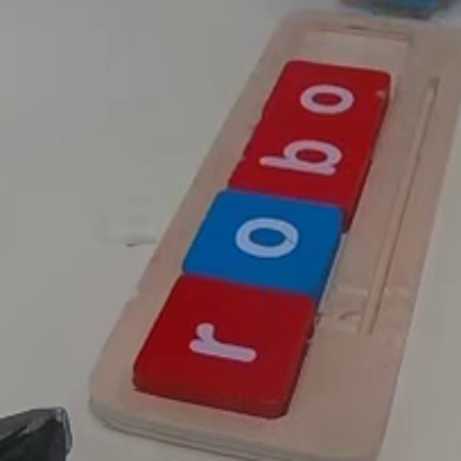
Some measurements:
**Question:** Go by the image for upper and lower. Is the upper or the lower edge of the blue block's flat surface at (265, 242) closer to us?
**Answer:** The lower edge

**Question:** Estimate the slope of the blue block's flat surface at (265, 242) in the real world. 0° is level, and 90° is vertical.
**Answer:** 2 degrees

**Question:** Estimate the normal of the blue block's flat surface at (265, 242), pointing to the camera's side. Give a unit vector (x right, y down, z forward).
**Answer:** (-0.04, -0.77, -0.64)

